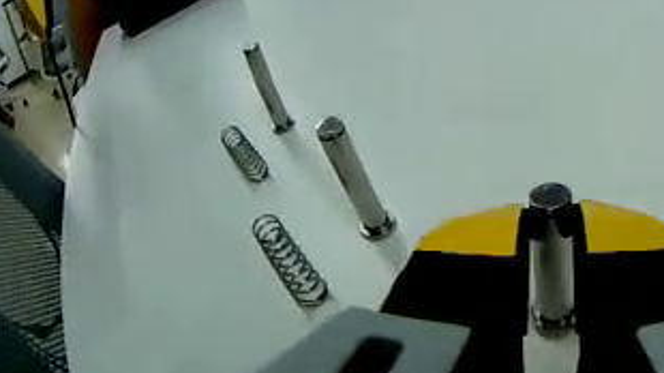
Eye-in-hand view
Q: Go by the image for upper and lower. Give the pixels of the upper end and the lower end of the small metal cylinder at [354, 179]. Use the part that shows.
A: [326, 118] and [384, 237]
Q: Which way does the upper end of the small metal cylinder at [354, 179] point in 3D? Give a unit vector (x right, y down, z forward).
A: [-0.35, -0.70, -0.63]
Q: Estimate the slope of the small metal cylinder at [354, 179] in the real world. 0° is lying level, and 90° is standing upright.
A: 88°
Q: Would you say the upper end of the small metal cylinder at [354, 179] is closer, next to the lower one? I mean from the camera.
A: yes
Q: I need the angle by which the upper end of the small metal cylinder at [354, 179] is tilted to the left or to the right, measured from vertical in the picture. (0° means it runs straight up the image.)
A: to the left by 26°
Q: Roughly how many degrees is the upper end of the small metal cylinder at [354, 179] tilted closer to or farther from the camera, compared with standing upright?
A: closer to the camera by 1°
